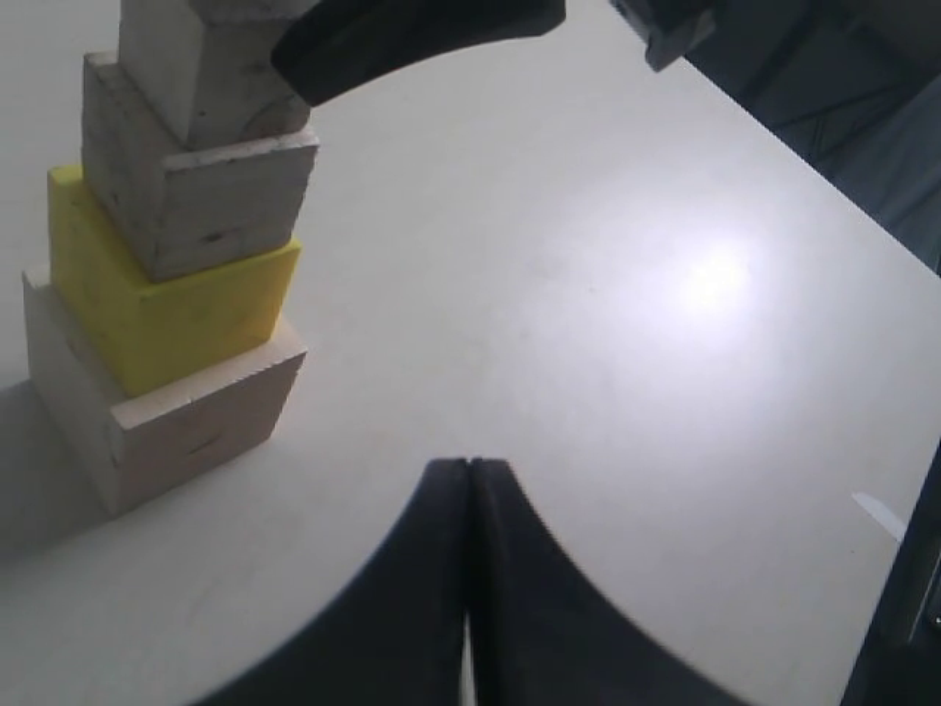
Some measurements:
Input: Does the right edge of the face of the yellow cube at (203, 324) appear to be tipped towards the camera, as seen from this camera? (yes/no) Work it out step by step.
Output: Normal (right, down, forward): [0.62, 0.75, -0.25]
Result: No
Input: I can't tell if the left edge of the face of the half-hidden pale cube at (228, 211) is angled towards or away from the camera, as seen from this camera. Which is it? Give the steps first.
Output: Normal (right, down, forward): [0.60, 0.75, -0.26]
Result: Towards
